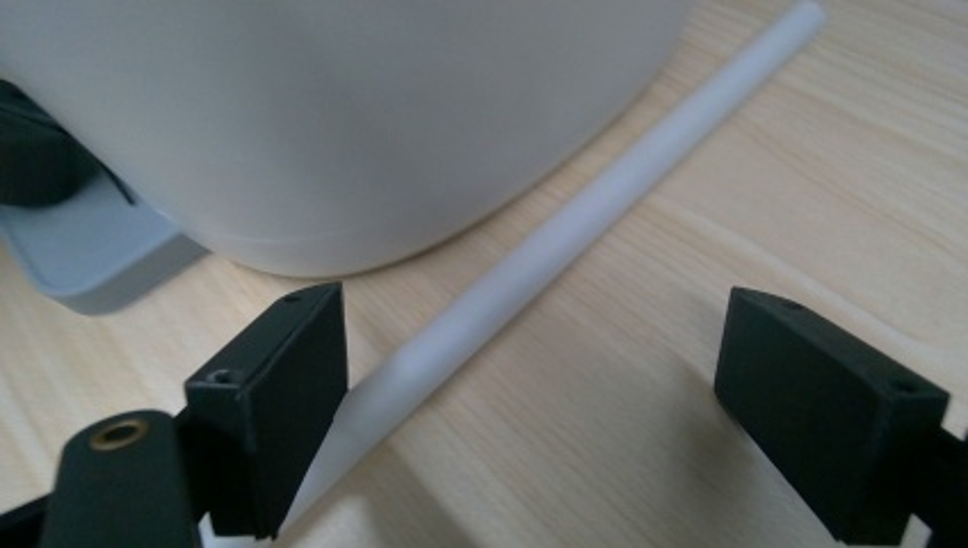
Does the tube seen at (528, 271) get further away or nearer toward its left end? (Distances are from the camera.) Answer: nearer
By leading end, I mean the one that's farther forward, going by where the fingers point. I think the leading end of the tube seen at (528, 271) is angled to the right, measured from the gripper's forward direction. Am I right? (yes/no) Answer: yes
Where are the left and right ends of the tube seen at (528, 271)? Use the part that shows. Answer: (264, 510) and (821, 6)
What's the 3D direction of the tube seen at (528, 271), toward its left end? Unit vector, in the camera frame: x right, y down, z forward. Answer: x=-0.71, y=0.62, z=-0.33
